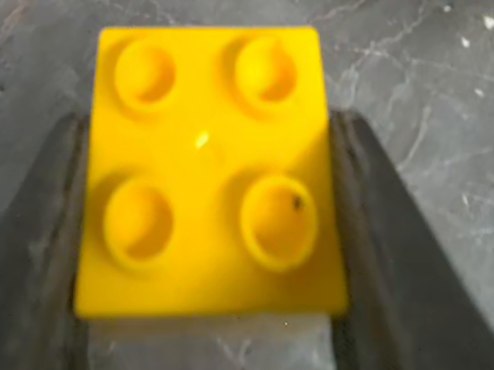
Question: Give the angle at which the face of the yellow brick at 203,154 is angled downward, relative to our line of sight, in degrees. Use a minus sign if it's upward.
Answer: -14

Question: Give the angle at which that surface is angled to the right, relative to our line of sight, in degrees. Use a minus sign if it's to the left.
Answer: 1

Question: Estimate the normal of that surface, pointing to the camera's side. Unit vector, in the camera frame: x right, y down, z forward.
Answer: x=0.07, y=-0.21, z=-0.98

